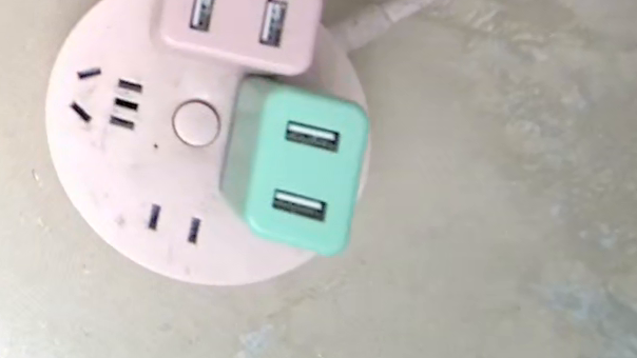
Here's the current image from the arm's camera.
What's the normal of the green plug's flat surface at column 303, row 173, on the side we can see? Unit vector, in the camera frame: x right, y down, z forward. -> (0.22, 0.16, -0.96)
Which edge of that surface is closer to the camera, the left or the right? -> Left.
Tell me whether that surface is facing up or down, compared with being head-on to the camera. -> Down.
